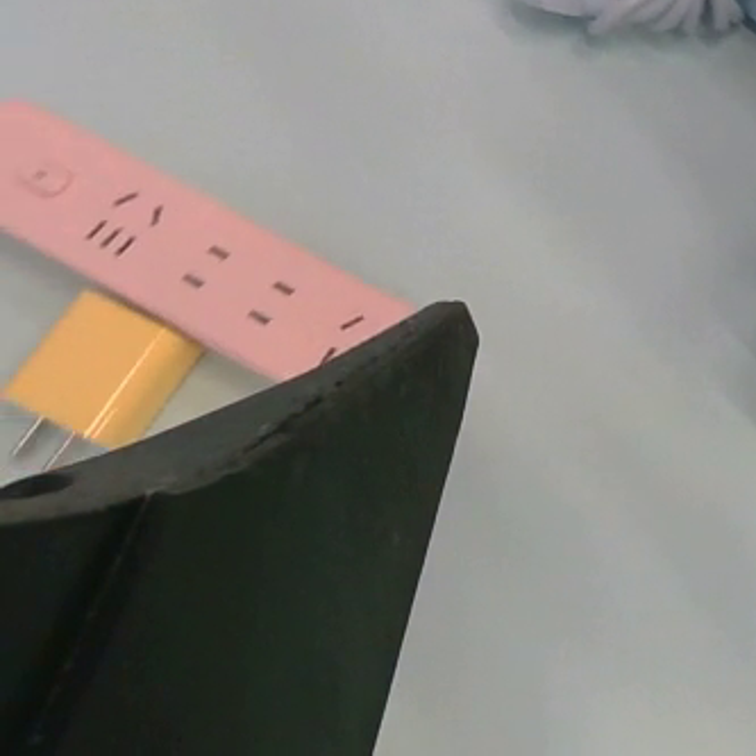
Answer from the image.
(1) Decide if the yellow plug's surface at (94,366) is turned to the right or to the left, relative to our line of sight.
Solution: Left.
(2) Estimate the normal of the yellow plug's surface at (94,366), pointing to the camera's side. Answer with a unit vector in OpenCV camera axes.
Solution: (-0.22, -0.25, -0.94)
